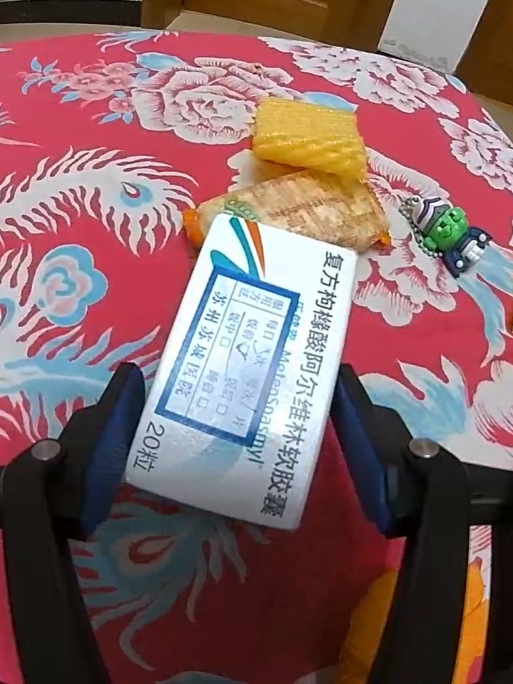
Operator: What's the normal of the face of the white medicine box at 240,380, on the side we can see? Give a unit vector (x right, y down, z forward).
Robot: [0.08, -0.30, -0.95]
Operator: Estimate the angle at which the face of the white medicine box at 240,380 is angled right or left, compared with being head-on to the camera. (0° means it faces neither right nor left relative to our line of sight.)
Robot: 3 deg right
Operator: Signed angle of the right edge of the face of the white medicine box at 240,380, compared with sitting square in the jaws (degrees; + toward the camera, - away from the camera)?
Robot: -2
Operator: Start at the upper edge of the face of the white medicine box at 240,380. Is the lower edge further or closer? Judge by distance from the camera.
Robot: Closer
